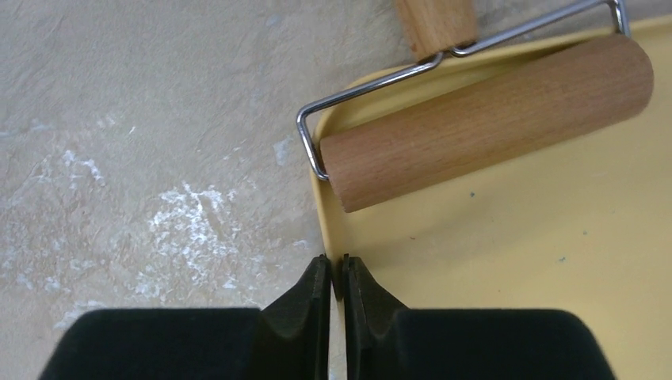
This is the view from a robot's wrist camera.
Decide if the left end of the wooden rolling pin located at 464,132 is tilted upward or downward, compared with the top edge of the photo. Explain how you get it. Ends: left 329,179; right 651,66
Result: Down.
